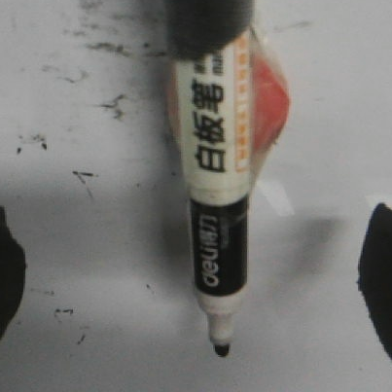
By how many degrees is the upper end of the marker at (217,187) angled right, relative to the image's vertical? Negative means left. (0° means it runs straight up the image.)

-2

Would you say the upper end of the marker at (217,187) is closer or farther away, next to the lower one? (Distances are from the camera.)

Closer

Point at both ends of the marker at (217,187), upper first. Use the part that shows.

(212,32) and (222,356)

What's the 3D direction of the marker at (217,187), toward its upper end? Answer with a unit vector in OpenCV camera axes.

x=-0.04, y=-0.84, z=-0.55

